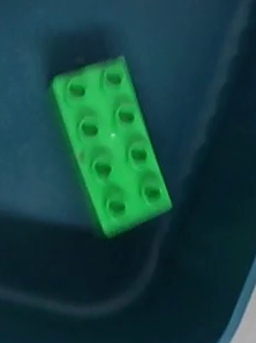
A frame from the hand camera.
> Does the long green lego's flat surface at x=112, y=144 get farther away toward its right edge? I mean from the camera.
yes
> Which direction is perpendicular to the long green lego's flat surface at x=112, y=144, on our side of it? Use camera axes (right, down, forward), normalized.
x=0.30, y=0.06, z=-0.95
